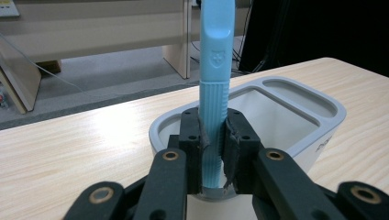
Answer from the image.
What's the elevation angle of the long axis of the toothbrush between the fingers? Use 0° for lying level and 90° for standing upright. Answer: 76 degrees
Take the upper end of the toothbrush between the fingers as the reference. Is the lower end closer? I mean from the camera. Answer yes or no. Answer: no
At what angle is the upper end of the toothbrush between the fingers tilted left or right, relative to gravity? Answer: left by 4 degrees
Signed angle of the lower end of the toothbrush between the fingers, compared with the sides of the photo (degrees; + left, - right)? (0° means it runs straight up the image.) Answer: 2
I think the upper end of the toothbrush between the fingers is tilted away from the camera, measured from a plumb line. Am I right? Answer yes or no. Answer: yes
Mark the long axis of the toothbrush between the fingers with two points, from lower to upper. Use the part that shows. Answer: x=211, y=187 and x=217, y=0
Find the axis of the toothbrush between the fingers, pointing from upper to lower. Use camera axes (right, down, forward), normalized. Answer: (0.01, 0.93, 0.37)
